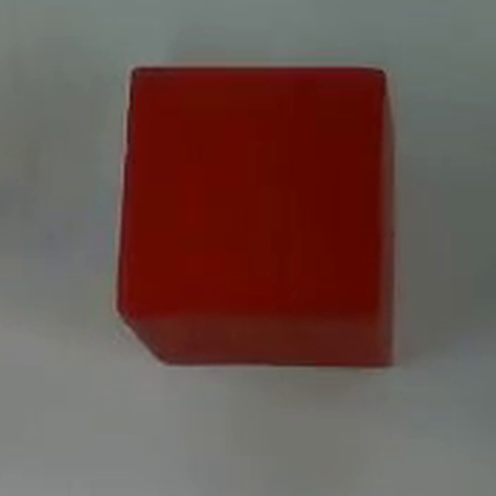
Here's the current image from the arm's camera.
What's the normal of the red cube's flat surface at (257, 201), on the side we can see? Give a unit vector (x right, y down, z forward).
(-0.14, -0.28, -0.95)

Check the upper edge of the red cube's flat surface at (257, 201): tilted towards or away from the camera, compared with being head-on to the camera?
away

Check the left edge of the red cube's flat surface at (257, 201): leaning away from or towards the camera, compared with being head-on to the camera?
away

